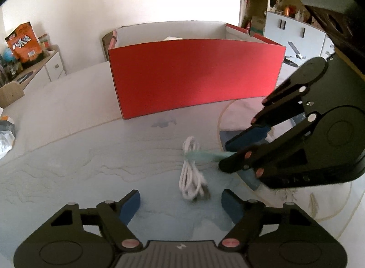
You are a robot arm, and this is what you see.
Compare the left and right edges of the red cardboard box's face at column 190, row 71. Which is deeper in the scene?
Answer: Right.
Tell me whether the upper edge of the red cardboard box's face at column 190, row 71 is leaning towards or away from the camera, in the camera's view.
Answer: Towards.
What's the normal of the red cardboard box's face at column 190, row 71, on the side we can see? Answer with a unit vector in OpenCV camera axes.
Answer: x=0.30, y=0.70, z=-0.65
